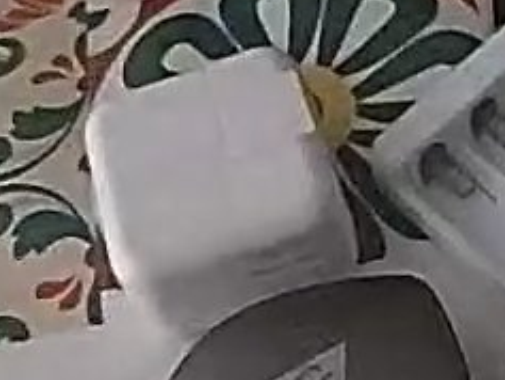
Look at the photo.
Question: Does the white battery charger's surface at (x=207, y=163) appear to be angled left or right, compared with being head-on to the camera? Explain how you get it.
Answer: Normal (right, down, forward): (-0.25, -0.53, -0.81)
Result: left

